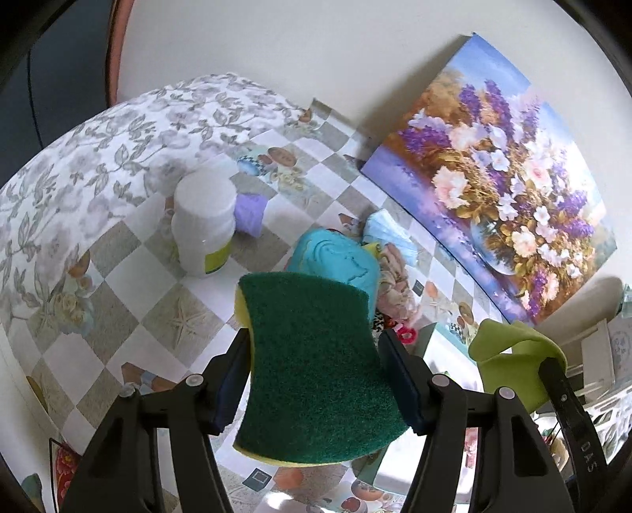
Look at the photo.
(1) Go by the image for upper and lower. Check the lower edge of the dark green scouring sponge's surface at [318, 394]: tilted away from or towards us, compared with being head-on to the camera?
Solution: towards
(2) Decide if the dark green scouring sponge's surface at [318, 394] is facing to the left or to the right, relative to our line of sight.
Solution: right
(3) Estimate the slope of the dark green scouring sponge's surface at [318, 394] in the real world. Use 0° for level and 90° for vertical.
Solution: 19°
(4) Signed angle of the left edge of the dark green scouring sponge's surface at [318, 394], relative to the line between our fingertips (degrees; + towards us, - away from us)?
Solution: 11
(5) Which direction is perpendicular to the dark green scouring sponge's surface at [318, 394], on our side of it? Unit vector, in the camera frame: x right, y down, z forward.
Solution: x=0.20, y=-0.72, z=-0.67
